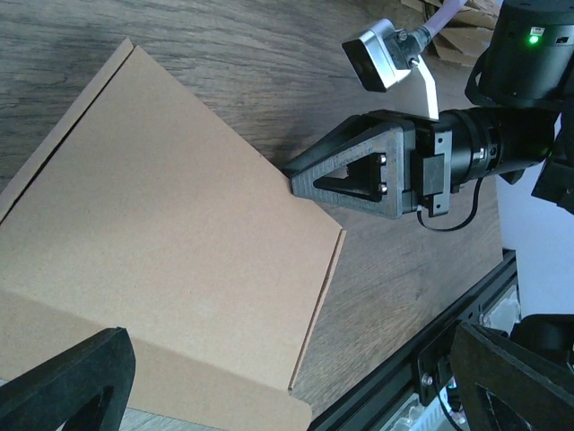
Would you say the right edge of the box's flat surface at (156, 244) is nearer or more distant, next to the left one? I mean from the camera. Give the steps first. Normal (right, down, forward): x=0.67, y=-0.05, z=-0.75
Result: More distant
